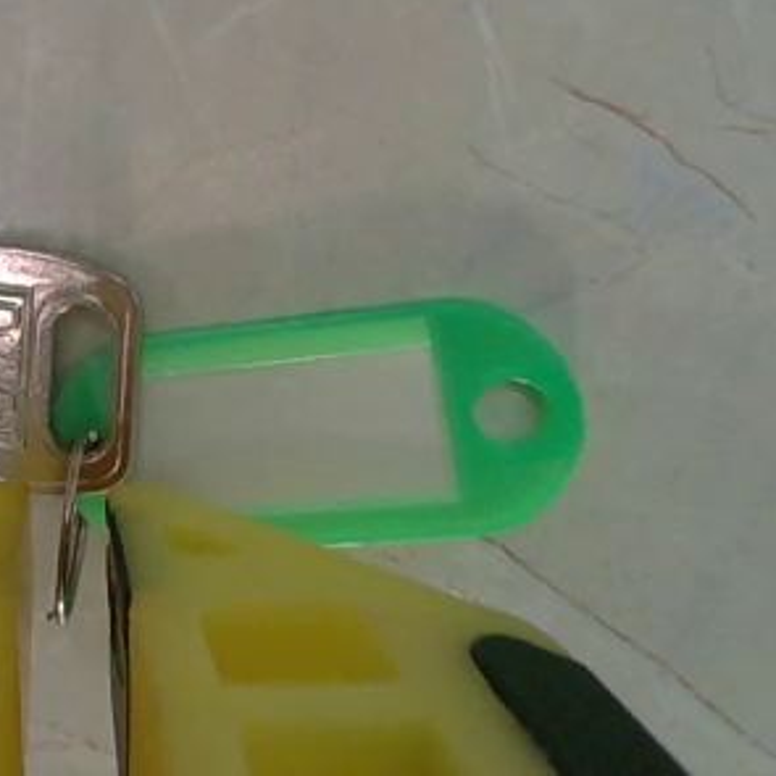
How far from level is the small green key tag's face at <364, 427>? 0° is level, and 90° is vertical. 1 degree
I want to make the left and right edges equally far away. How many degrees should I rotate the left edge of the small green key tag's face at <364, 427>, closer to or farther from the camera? Turn it farther from the camera by 1 degree
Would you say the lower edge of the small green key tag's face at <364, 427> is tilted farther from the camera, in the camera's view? Yes
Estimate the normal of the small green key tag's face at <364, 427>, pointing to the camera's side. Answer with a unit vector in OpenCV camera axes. x=0.04, y=0.38, z=-0.92
